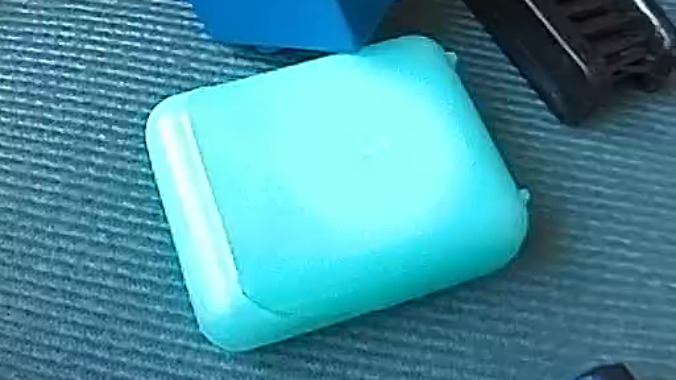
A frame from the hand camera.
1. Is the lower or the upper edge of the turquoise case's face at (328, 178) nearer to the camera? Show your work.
Normal (right, down, forward): x=0.10, y=-0.44, z=-0.89
Result: The lower edge.
